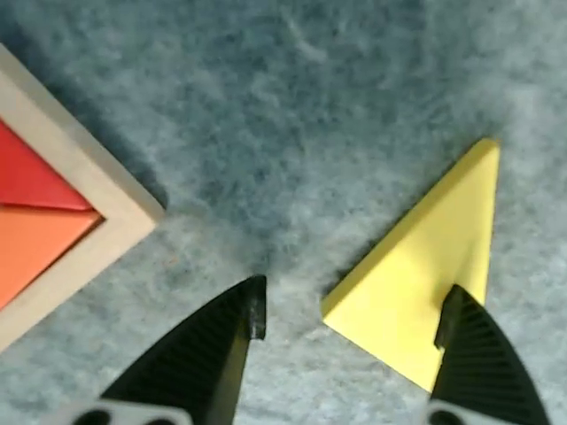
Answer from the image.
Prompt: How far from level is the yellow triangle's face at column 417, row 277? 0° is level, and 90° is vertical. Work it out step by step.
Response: Normal (right, down, forward): (0.02, 0.39, -0.92)
Up: (-0.01, 0.38, -0.92)
Result: 2 degrees

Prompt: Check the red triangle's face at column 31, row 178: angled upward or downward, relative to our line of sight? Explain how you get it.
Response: Normal (right, down, forward): (0.01, 0.37, -0.93)
Result: downward

